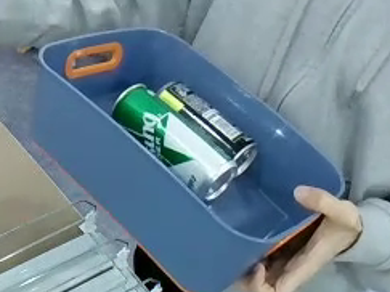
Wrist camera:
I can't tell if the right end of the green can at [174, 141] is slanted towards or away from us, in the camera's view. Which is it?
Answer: Towards us
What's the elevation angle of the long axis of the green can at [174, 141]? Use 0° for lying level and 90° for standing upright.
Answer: 3°
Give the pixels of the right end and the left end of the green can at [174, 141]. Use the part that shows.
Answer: [227, 188] and [120, 95]
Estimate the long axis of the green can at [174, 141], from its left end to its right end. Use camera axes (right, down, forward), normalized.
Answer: [0.71, 0.64, -0.30]
